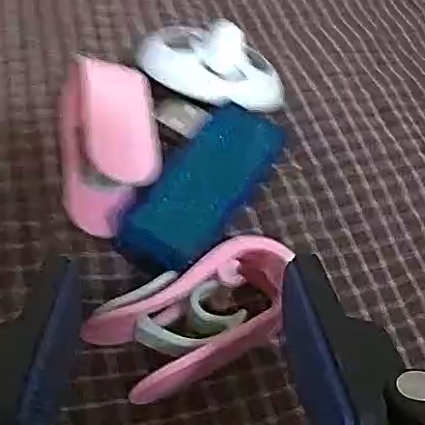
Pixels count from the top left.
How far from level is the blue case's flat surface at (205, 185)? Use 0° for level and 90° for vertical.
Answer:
4°
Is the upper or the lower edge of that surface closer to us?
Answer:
lower
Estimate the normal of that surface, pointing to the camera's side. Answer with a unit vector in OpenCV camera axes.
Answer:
[0.22, -0.52, -0.83]
